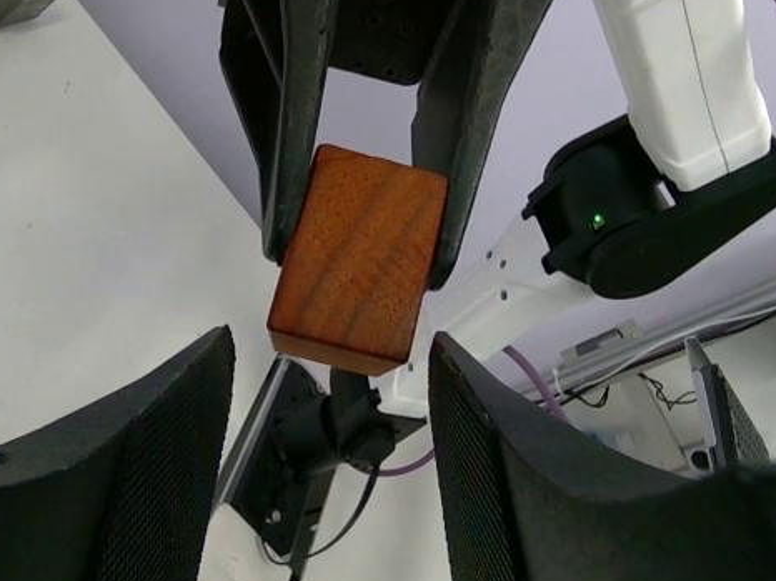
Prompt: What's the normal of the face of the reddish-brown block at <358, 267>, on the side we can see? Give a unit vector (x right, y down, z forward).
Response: x=0.14, y=-0.19, z=-0.97

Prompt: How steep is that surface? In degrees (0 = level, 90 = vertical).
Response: 56 deg

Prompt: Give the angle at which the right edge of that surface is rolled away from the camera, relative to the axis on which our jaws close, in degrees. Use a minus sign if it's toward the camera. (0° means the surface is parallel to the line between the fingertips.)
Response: 5

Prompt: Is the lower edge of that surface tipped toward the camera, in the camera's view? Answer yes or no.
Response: yes

